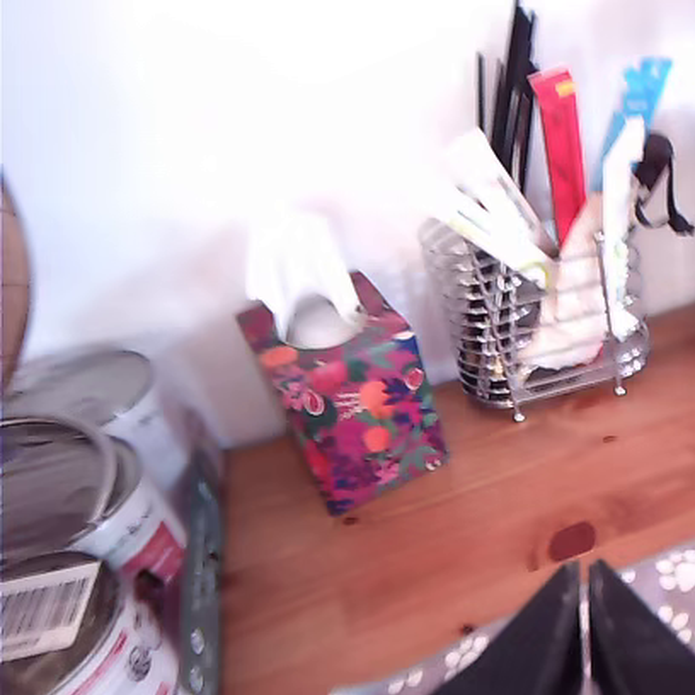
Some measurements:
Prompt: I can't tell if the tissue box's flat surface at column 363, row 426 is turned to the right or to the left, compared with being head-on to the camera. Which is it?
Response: to the right

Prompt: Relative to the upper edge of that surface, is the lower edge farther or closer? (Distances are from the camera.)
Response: farther

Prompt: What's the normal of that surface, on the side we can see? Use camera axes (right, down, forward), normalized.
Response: [0.34, 0.42, -0.84]

